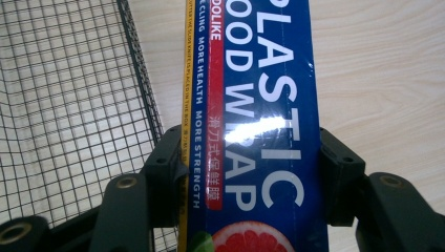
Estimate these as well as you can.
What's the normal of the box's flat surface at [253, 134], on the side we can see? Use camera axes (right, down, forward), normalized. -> (0.12, -0.24, -0.96)
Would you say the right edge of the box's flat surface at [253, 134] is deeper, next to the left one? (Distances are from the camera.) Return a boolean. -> True
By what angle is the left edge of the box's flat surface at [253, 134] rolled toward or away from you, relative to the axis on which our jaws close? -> Toward by 7 deg
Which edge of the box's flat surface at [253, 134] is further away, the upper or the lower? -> Upper
